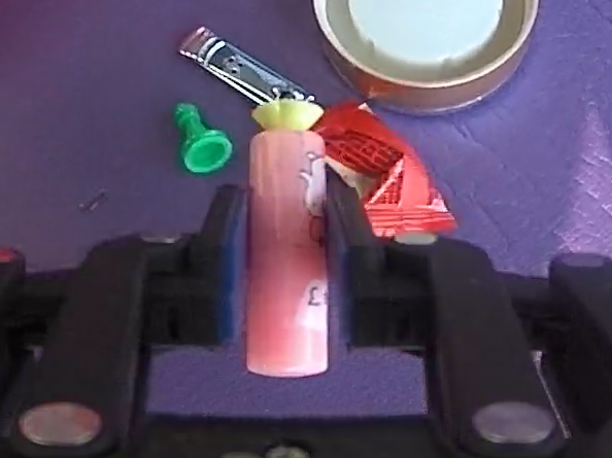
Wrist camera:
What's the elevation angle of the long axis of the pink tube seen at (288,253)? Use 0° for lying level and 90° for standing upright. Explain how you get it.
Ends: lower (288,376); upper (287,130)
Axis, upper to lower (right, down, forward): (0.01, 0.99, -0.16)
Up: (-0.12, -0.27, -0.96)
Result: 7°
